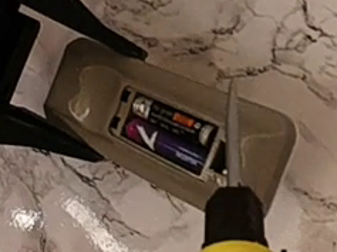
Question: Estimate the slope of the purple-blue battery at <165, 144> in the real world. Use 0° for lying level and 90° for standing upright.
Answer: 4 degrees.

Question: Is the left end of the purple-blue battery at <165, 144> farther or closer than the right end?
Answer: Farther.

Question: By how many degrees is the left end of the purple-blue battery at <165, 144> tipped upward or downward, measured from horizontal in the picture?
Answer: Upward by 26 degrees.

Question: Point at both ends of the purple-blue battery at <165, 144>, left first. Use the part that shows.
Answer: <125, 124> and <205, 163>

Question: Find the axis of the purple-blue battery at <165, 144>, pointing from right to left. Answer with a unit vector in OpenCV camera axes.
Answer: [-0.76, -0.36, 0.54]

